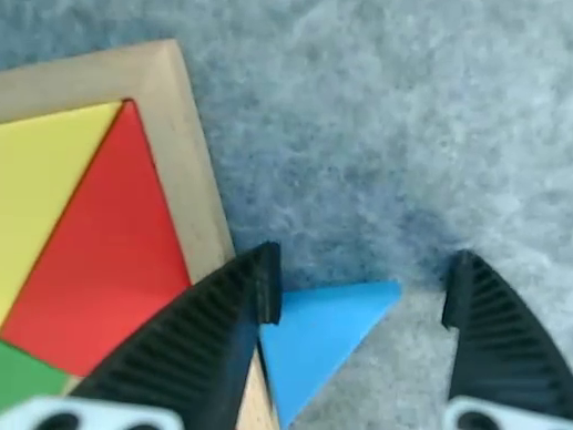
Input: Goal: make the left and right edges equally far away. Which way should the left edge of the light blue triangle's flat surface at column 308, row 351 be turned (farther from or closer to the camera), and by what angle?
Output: turn it closer to the camera by 3 degrees
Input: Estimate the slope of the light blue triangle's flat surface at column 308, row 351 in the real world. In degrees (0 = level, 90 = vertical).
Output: 8 degrees
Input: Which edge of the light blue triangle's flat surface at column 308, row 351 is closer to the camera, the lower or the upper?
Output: upper
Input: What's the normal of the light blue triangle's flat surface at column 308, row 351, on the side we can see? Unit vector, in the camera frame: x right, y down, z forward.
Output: (-0.09, 0.31, -0.95)
